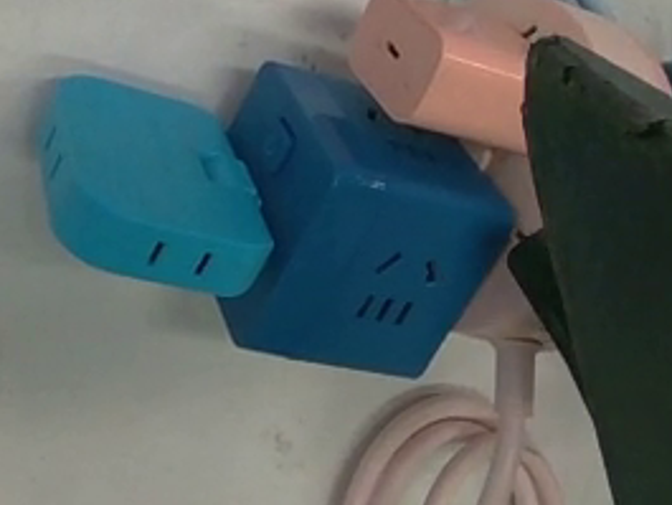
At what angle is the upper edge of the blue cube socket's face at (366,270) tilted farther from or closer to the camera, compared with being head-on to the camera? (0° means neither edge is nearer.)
39 deg closer to the camera.
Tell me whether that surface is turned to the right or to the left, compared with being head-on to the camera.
To the right.
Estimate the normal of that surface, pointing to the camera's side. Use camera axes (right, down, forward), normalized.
(0.30, 0.59, -0.75)
